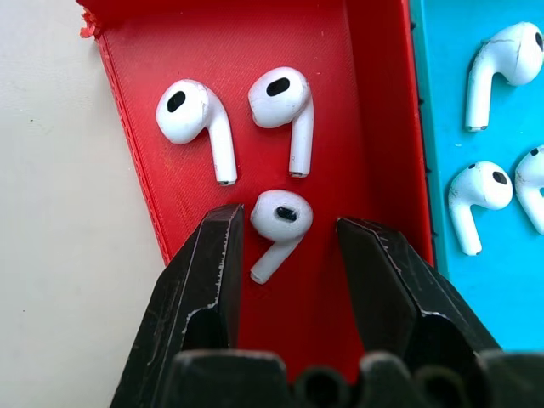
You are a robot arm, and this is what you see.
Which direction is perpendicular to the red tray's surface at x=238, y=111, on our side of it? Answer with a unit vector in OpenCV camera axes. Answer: x=0.10, y=0.17, z=-0.98
